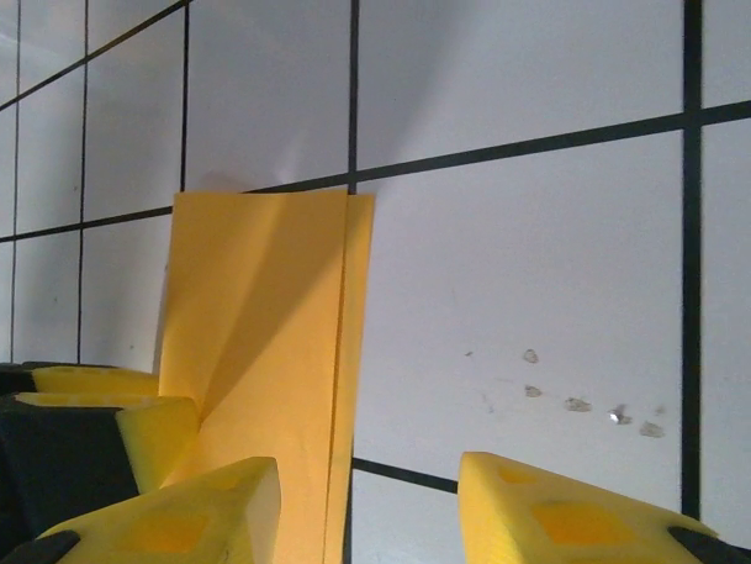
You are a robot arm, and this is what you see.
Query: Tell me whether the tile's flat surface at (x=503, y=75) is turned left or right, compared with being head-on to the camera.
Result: left
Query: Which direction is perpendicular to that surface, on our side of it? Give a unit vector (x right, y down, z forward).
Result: x=-0.55, y=-0.05, z=-0.84
